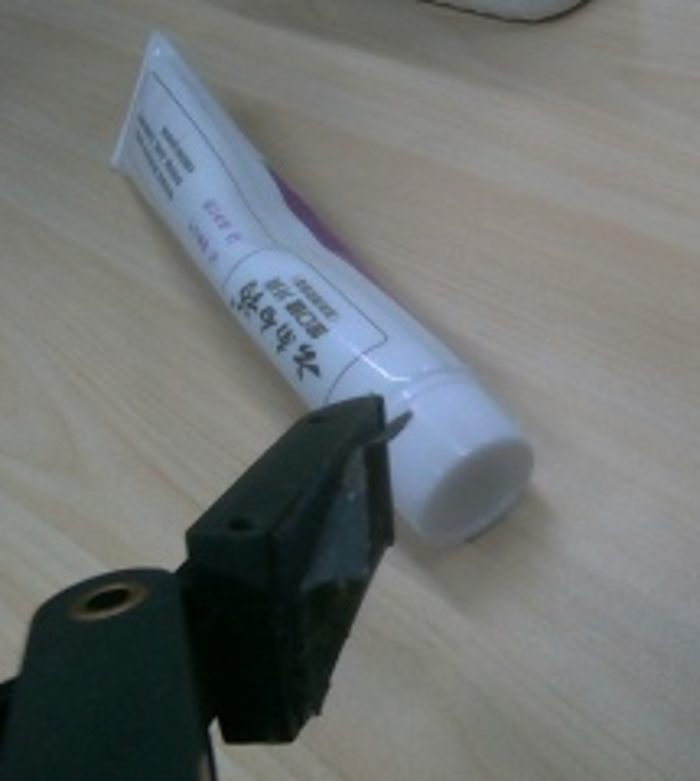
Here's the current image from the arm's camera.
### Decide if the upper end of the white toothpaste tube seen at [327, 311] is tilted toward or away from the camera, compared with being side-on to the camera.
Away

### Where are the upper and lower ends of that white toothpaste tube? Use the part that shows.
[101, 68] and [509, 506]

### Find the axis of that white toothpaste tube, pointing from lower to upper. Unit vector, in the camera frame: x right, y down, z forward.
x=-0.48, y=-0.57, z=0.67

